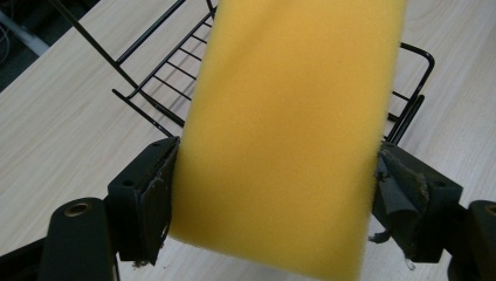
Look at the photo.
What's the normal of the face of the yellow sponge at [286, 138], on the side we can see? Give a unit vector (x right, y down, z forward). x=-0.08, y=-0.07, z=-0.99
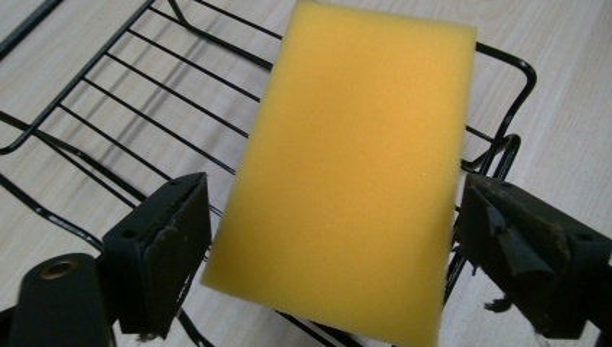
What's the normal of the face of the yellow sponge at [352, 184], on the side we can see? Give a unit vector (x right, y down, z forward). x=-0.08, y=-0.25, z=-0.97
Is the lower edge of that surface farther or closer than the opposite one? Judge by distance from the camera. Closer
